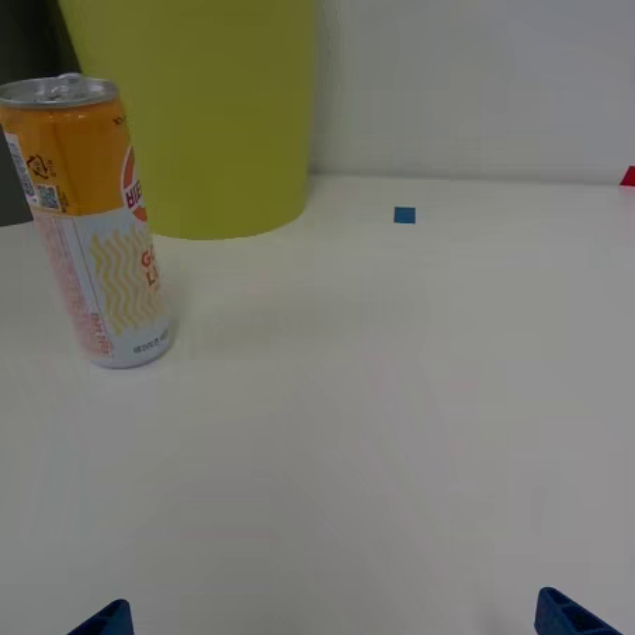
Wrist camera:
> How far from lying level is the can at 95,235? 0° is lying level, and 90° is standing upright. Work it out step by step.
Ends: lower 130,366; upper 52,75
Axis, upper to lower (right, down, forward): (-0.01, 0.87, 0.50)
Up: (0.00, -0.87, -0.50)
Result: 90°
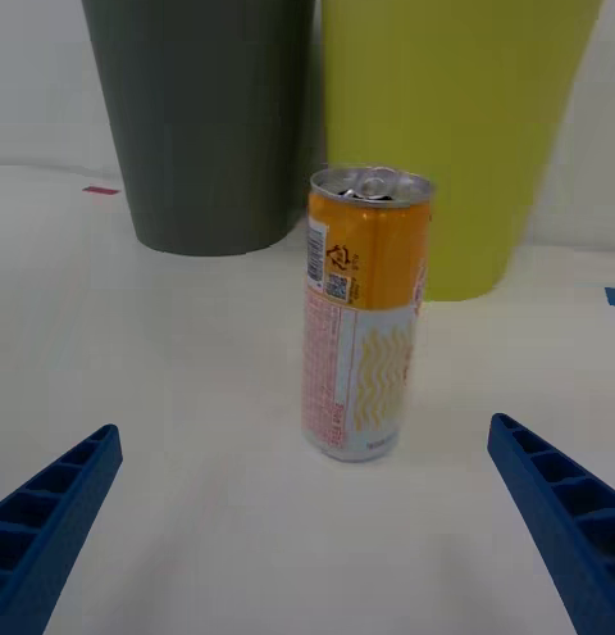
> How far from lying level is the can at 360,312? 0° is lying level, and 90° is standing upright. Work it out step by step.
Ends: lower 349,460; upper 370,166
Axis, upper to lower (right, down, forward): (-0.01, 0.86, 0.51)
Up: (0.05, -0.86, -0.51)
Result: 88°
